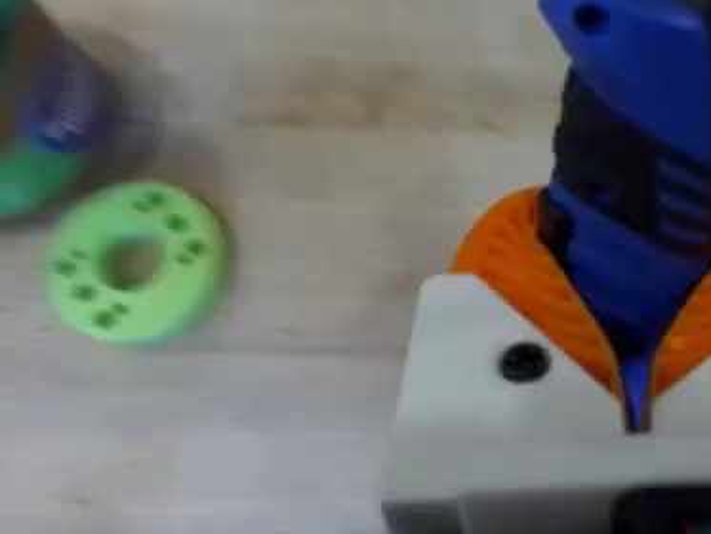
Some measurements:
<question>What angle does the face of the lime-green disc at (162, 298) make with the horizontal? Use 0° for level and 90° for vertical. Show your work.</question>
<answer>Normal (right, down, forward): [-0.26, -0.21, -0.94]
Up: [-0.25, -0.22, -0.94]
Result: 1°</answer>
